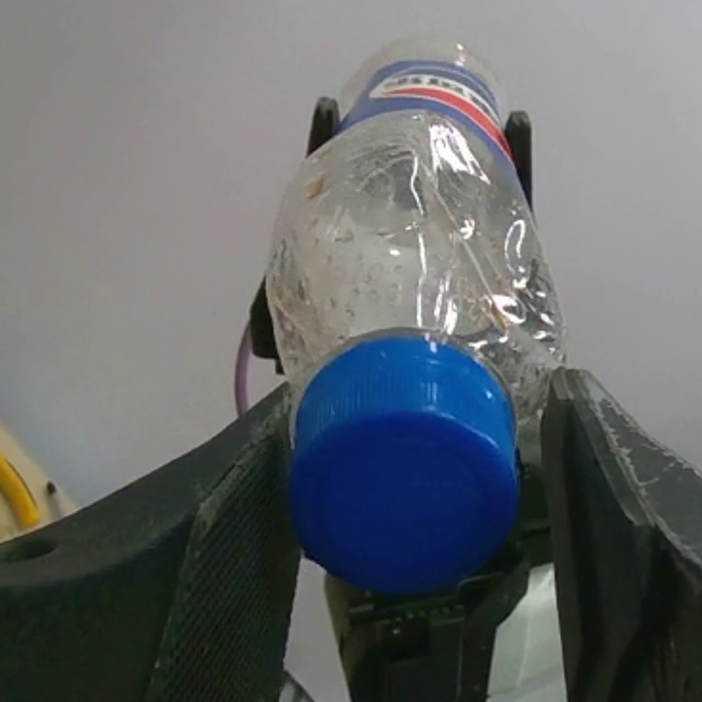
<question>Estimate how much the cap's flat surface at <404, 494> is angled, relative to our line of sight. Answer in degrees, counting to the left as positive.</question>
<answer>1</answer>
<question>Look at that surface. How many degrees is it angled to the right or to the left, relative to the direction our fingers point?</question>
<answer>To the right by 4 deg</answer>
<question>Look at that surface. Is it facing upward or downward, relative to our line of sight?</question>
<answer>Downward</answer>
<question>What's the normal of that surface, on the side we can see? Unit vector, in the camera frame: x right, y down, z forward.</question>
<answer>[-0.09, 0.32, -0.94]</answer>
